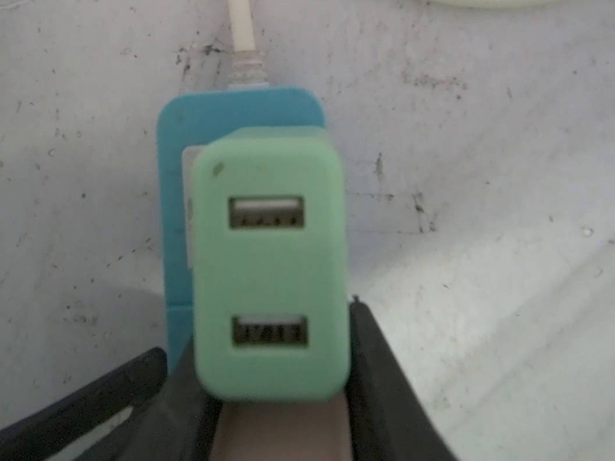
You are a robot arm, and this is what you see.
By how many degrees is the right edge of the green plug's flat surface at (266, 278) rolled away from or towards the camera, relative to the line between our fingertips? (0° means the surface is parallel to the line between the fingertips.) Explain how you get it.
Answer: Normal (right, down, forward): [0.04, 0.28, -0.96]
Line between the fingertips: [1.00, -0.02, 0.07]
Result: 2 degrees towards.
